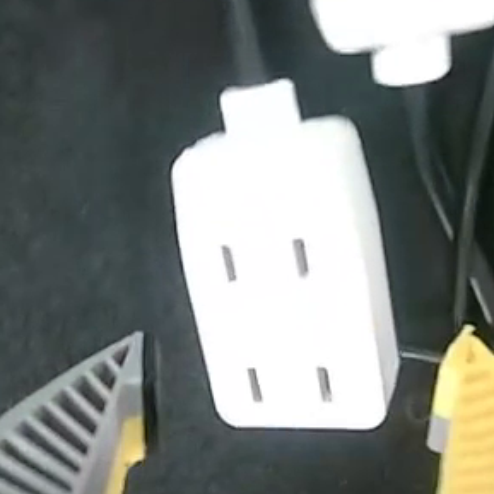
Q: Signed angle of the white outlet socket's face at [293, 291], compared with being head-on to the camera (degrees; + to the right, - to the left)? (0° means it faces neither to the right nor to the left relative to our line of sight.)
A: -7
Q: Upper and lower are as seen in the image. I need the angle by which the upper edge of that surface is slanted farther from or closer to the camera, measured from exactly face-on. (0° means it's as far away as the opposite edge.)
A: 24 degrees closer
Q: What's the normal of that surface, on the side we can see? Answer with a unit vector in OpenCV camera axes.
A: (-0.16, 0.35, -0.92)
